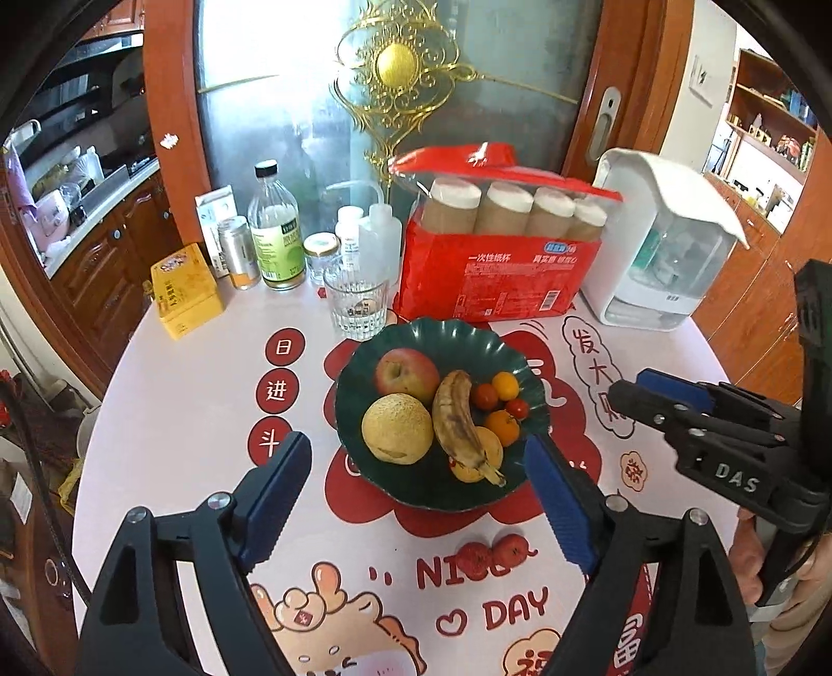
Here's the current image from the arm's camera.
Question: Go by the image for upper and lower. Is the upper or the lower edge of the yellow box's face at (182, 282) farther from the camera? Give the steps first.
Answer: Normal (right, down, forward): x=0.10, y=-0.66, z=-0.75
Result: the upper edge

